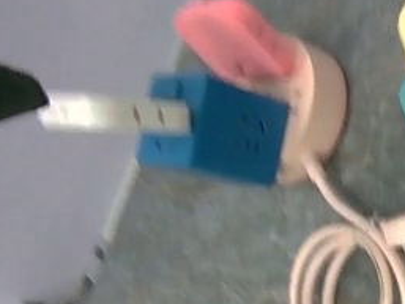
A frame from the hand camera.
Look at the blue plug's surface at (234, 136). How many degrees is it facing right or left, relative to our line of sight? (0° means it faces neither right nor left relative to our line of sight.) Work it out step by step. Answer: Normal (right, down, forward): (0.54, 0.06, -0.84)
Result: 35° right
